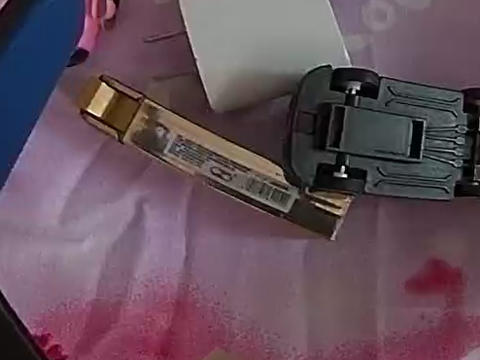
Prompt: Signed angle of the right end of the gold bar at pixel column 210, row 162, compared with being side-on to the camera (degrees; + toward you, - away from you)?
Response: 7

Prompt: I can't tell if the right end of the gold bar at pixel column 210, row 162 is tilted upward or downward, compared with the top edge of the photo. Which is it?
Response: downward

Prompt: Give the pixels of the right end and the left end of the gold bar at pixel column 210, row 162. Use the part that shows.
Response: column 340, row 224 and column 87, row 87

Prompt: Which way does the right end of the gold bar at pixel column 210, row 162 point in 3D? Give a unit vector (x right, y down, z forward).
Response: [0.88, 0.47, -0.07]

